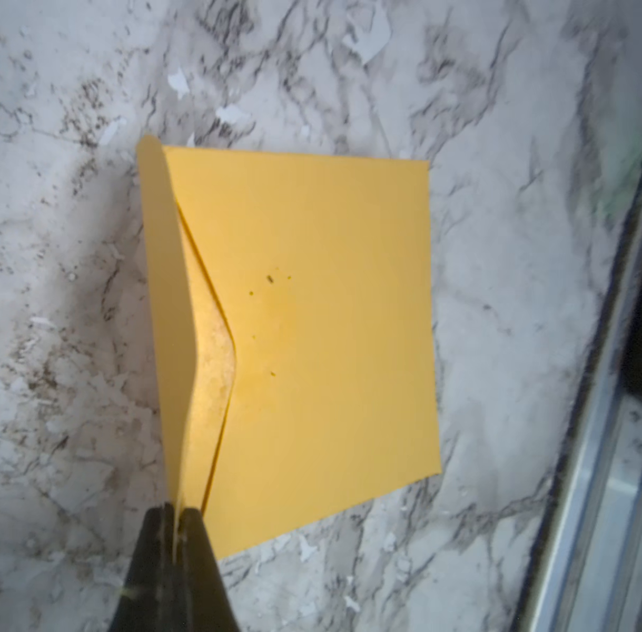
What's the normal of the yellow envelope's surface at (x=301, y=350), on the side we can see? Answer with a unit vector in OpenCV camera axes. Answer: x=0.66, y=0.00, z=-0.75
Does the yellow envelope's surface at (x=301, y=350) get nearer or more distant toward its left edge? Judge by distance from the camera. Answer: Nearer
